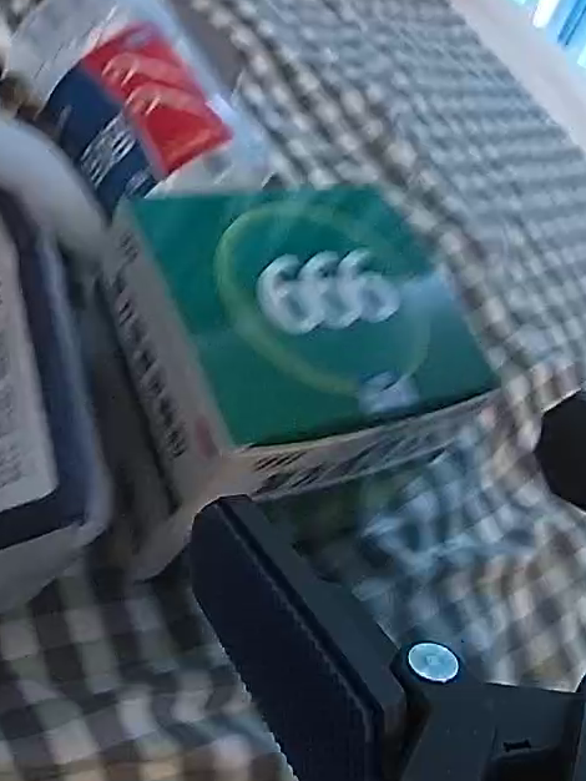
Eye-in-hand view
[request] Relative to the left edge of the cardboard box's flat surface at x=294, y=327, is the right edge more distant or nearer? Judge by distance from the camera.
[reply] More distant
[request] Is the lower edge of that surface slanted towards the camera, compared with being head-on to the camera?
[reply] Yep
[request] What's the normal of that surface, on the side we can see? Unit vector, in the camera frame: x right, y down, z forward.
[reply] [0.41, -0.53, -0.74]
